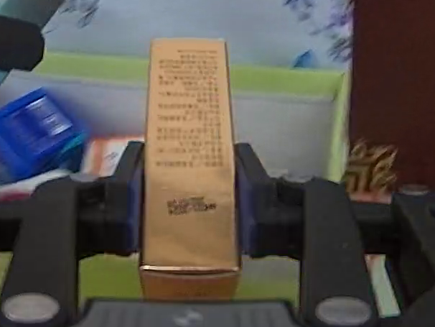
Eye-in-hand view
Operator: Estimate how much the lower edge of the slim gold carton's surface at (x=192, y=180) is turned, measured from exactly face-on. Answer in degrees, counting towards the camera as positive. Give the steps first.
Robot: Normal (right, down, forward): x=0.01, y=-0.61, z=-0.80
Result: 36
